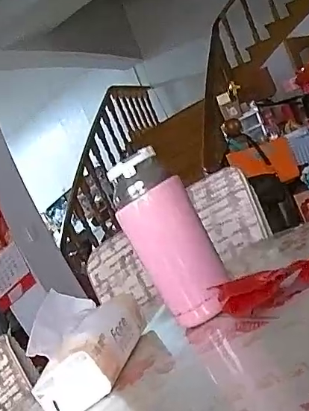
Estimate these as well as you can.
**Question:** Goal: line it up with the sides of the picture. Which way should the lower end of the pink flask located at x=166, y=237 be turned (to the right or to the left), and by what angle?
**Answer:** turn it 26 degrees left

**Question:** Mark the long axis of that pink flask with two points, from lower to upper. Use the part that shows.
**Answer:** x=209, y=318 and x=128, y=156

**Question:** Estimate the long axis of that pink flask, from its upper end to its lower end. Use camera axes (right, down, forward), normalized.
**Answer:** (0.48, 0.88, -0.05)

